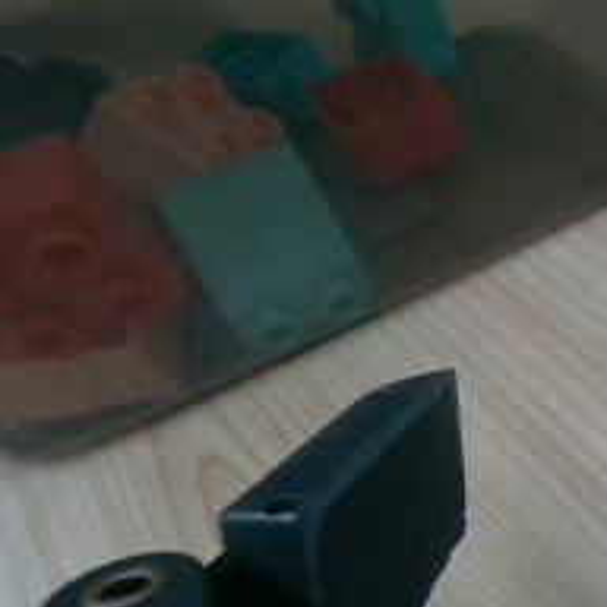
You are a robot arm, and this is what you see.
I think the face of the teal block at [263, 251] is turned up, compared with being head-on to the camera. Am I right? No.
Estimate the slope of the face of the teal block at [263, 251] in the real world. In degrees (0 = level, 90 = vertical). 88 degrees.
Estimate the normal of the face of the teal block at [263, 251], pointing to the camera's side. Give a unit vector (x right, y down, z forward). (0.22, 0.56, -0.80)
